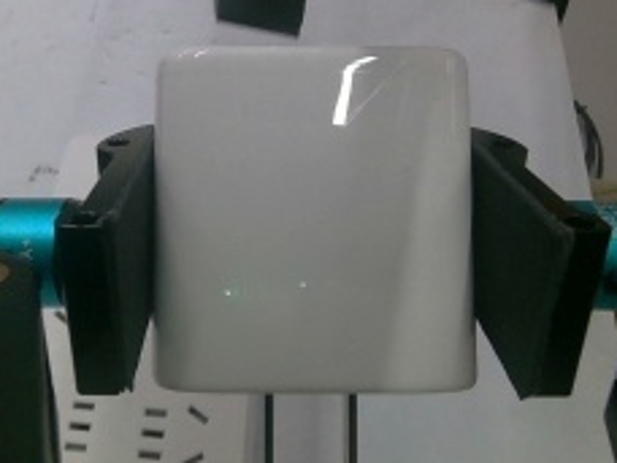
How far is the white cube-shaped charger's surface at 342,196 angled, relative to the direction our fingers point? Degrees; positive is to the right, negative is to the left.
-1
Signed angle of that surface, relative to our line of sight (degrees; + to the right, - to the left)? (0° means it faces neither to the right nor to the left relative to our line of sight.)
8
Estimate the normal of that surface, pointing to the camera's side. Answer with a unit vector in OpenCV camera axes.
[0.08, 0.05, -1.00]
